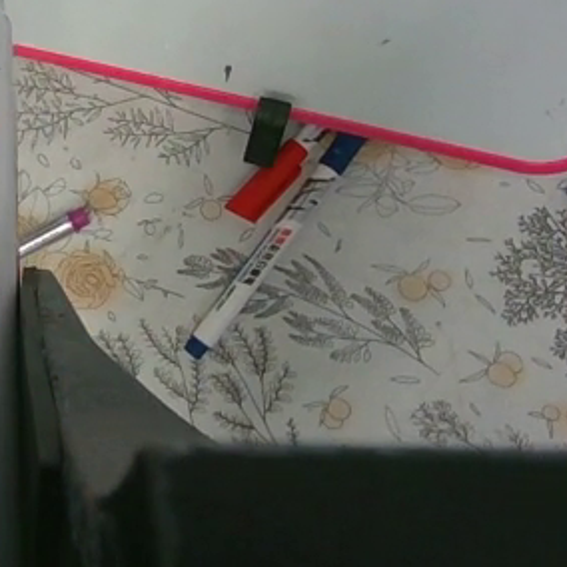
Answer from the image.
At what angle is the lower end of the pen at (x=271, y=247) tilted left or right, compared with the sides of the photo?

Left by 36°

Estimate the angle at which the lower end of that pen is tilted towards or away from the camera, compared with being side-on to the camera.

Towards the camera by 5°

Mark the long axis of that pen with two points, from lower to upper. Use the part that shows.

(x=190, y=356) and (x=355, y=134)

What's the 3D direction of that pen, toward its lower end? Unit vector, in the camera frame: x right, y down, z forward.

x=-0.58, y=0.81, z=-0.07

